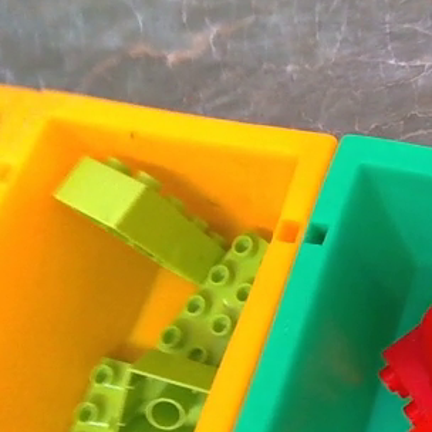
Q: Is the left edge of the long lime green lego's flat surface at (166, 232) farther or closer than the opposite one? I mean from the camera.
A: closer
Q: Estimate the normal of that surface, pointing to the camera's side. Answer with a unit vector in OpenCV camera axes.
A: [0.69, 0.35, -0.64]
